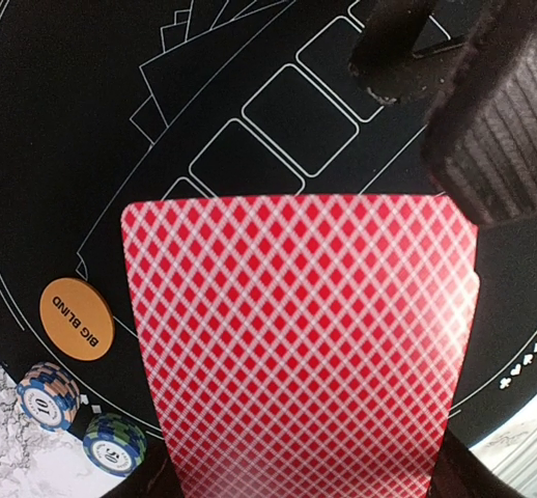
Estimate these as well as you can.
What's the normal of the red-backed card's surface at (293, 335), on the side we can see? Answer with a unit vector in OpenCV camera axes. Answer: [-0.06, 0.21, -0.98]
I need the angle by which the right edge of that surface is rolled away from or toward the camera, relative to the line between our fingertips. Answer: 3 degrees away
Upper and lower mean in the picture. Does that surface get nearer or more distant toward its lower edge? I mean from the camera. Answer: more distant
